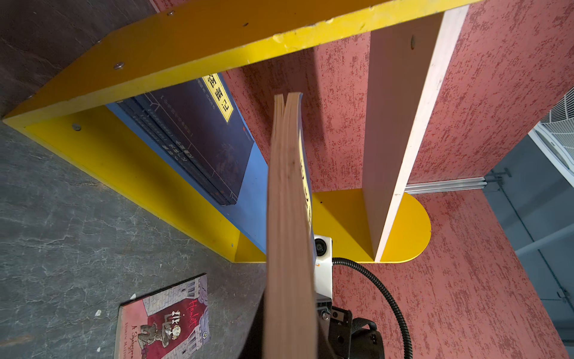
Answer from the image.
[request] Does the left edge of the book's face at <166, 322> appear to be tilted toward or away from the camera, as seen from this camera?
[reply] Toward the camera
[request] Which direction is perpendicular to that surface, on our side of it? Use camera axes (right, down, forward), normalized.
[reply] x=0.96, y=-0.14, z=-0.23
